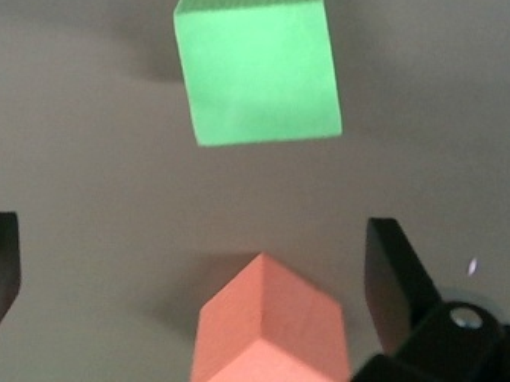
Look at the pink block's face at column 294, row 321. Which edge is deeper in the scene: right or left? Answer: The right edge.
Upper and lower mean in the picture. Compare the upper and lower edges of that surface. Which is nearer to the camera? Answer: The lower edge.
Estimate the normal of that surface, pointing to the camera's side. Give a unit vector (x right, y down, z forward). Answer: x=0.62, y=-0.61, z=-0.49
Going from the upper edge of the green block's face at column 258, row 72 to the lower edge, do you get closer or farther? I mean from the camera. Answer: Farther.
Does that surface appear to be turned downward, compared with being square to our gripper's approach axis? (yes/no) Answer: Yes.
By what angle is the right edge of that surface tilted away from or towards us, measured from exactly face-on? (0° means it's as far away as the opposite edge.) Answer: 1 degree towards us.
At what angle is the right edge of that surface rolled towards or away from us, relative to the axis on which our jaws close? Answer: 3 degrees towards us.
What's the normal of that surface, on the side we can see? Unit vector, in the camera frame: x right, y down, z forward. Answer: x=-0.02, y=0.59, z=-0.81
